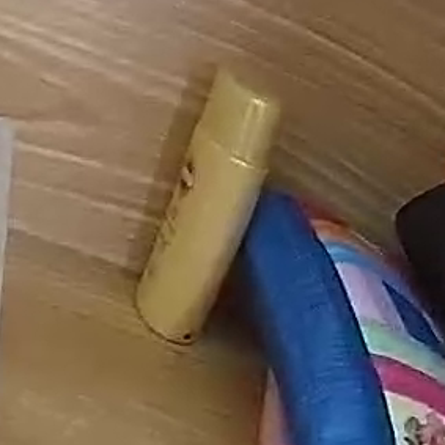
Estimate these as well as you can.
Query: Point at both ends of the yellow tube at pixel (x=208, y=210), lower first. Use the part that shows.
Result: (x=157, y=336) and (x=254, y=83)
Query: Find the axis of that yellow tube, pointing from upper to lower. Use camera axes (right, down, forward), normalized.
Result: x=-0.41, y=0.86, z=0.31
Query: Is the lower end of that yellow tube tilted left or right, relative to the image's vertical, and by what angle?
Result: left by 21 degrees
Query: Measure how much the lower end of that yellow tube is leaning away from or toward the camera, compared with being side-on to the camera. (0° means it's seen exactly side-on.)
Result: away by 18 degrees
